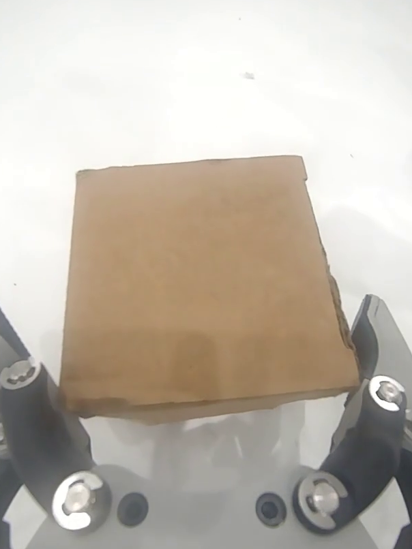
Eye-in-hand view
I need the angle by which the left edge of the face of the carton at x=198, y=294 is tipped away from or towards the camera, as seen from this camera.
0 degrees.
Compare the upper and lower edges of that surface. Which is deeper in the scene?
The upper edge.
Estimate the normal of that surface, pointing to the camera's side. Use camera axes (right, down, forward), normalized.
(0.02, -0.41, -0.91)
